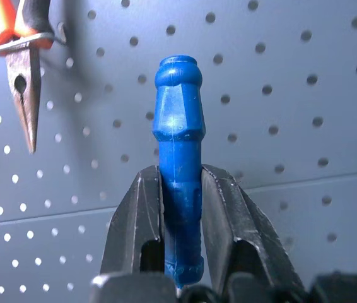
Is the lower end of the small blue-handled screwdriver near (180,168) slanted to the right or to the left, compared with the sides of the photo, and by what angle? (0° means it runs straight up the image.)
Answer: right by 2 degrees
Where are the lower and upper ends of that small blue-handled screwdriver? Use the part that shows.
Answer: (184,288) and (177,55)
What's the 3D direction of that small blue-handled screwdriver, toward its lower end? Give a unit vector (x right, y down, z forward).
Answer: [0.03, 1.00, 0.02]
